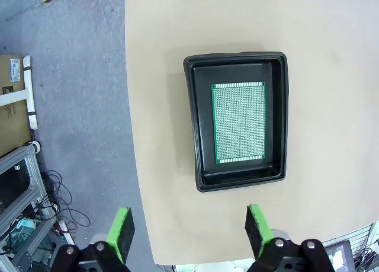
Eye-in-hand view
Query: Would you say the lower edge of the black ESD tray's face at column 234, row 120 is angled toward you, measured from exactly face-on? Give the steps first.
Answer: Normal (right, down, forward): (0.03, 0.29, -0.96)
Result: no
